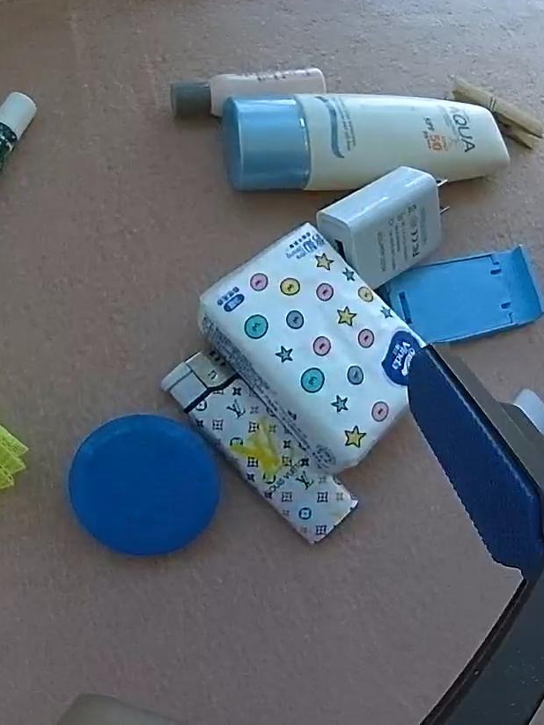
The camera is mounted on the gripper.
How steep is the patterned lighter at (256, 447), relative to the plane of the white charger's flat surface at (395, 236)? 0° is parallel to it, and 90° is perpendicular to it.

46°

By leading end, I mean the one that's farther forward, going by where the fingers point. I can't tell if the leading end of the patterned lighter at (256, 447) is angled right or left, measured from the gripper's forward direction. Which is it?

left

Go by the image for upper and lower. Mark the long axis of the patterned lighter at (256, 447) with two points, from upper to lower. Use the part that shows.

(182, 361) and (332, 531)

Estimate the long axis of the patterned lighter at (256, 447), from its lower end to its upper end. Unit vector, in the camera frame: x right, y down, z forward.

(-0.66, -0.75, 0.03)

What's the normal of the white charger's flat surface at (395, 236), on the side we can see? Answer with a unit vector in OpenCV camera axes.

(0.50, 0.50, -0.71)

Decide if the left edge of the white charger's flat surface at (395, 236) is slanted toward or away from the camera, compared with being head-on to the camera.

toward

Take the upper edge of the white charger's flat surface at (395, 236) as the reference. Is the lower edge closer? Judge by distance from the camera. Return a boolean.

false

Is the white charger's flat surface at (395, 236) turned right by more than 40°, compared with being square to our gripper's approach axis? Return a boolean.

false

